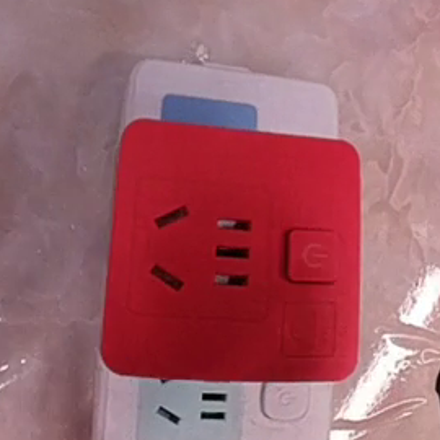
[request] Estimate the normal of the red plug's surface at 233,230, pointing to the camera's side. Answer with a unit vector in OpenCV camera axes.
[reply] (0.19, -0.14, -0.97)
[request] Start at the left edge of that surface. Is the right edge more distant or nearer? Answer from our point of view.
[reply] More distant.
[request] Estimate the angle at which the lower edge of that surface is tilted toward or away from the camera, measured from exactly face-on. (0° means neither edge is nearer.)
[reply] 7° toward.
